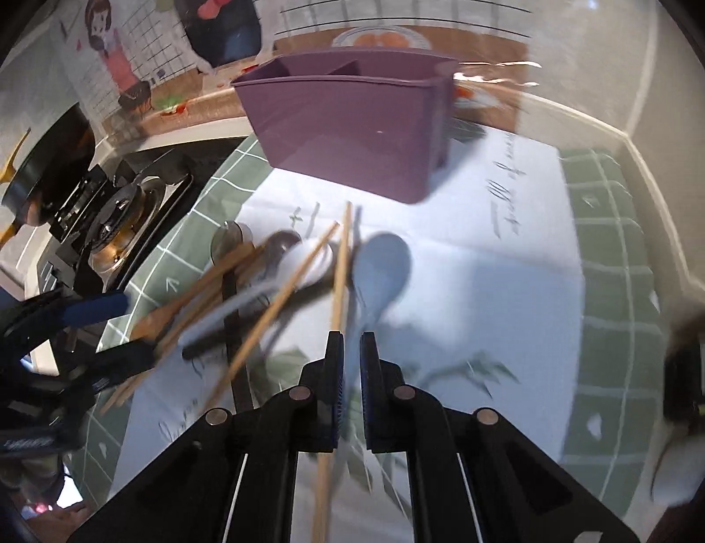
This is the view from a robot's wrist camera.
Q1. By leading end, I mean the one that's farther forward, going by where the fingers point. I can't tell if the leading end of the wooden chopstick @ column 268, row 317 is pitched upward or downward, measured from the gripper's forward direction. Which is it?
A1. Upward

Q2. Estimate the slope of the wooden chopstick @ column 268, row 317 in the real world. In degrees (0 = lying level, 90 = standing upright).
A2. 2 deg

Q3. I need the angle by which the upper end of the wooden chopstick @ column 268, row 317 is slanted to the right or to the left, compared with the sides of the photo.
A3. To the right by 35 deg

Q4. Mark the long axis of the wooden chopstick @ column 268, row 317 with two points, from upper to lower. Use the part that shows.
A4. column 337, row 222 and column 204, row 414

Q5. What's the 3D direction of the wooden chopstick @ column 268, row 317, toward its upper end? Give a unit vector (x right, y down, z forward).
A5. [0.50, -0.77, 0.41]

